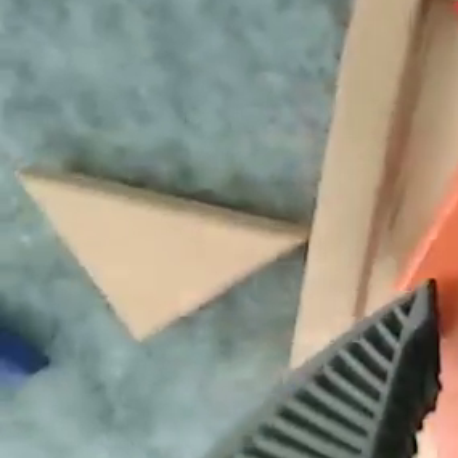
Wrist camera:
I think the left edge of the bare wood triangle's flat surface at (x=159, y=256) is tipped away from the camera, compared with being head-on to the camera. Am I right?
Yes.
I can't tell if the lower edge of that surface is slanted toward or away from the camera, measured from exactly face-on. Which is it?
Away from the camera.
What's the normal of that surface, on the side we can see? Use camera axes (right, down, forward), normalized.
x=-0.35, y=0.27, z=-0.90
